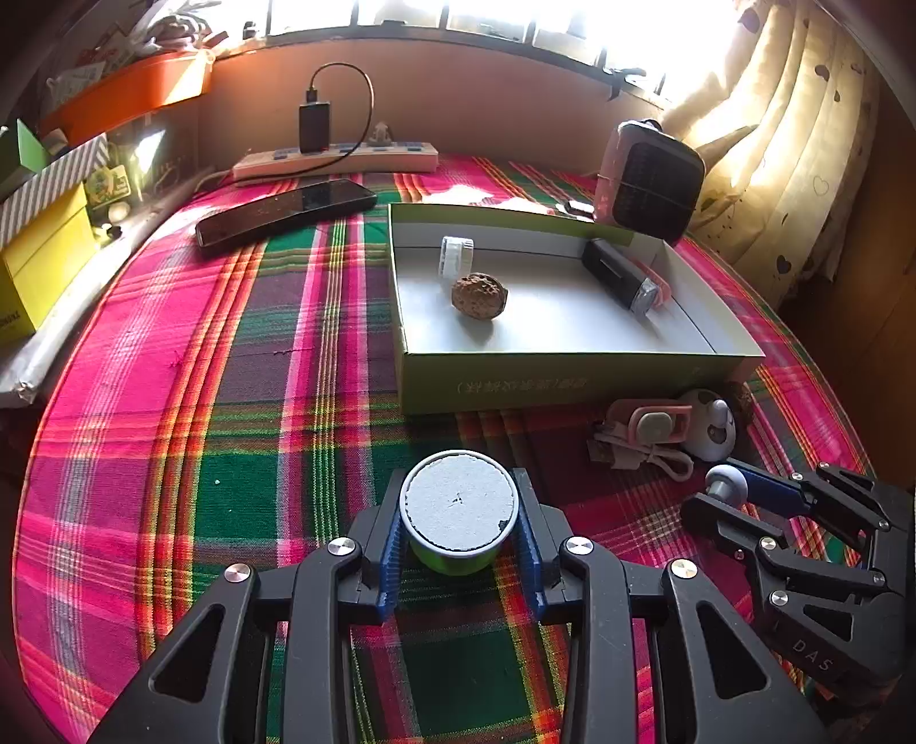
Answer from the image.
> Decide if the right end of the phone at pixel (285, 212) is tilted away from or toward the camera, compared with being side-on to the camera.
Away from the camera
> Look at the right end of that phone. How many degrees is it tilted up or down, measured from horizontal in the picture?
Up by 16 degrees
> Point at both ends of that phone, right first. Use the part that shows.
(376, 190) and (197, 242)
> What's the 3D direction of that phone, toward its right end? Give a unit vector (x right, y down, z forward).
[0.76, -0.40, 0.52]
